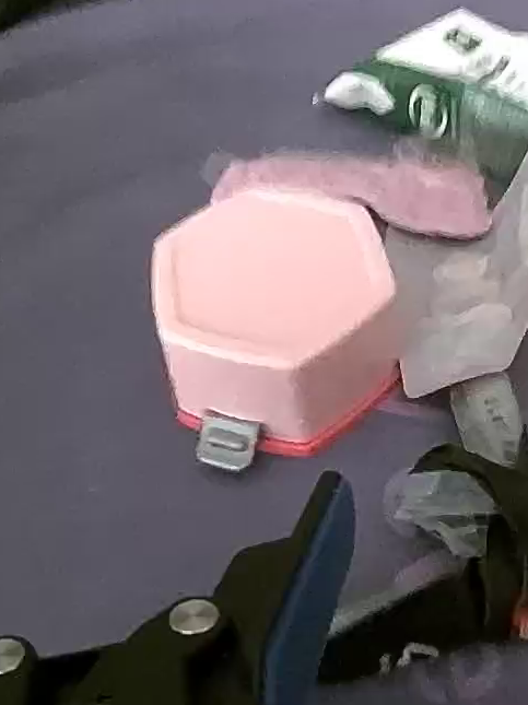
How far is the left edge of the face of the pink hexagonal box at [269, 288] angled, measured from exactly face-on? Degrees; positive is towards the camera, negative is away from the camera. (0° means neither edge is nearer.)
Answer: -6
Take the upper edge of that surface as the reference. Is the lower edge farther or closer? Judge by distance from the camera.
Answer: Closer
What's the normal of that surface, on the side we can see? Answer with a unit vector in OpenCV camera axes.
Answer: [-0.10, -0.59, -0.80]
